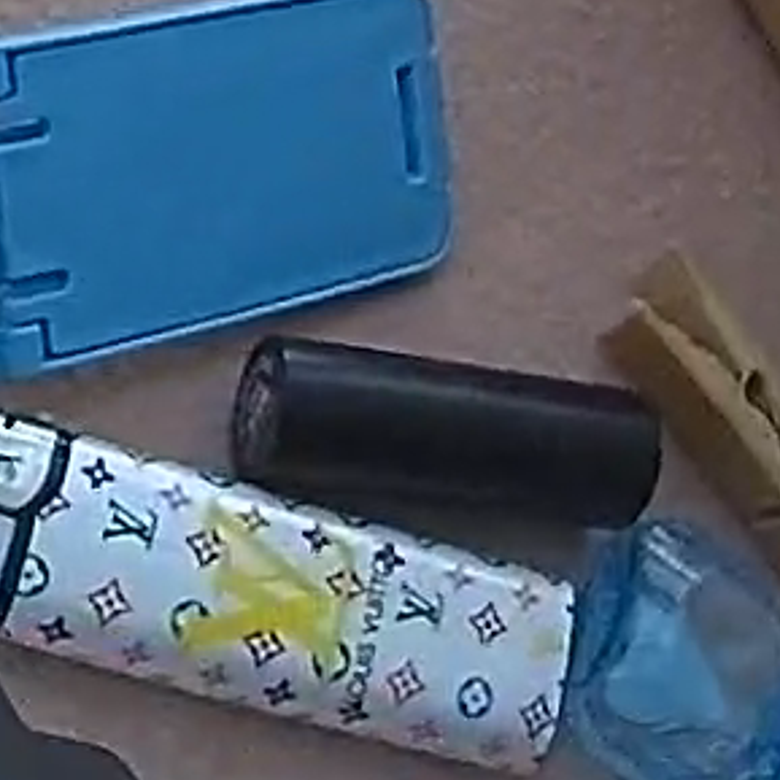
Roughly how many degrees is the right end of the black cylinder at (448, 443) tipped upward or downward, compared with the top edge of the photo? 7 degrees downward.
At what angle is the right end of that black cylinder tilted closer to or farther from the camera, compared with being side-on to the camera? 26 degrees farther from the camera.
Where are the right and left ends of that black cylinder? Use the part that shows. (662, 468) and (232, 415)
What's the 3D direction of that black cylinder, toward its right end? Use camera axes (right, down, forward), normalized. [0.91, 0.13, 0.39]
